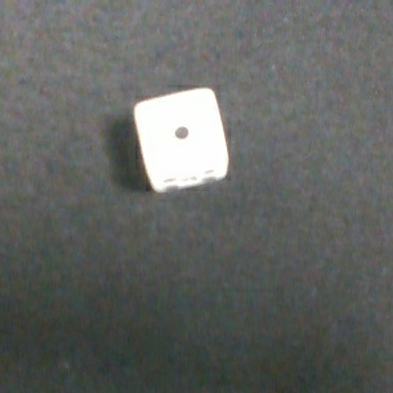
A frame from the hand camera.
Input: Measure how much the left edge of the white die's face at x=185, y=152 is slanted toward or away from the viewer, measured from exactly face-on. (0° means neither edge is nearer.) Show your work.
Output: Normal (right, down, forward): x=-0.06, y=-0.14, z=-0.99
Result: 4° away.
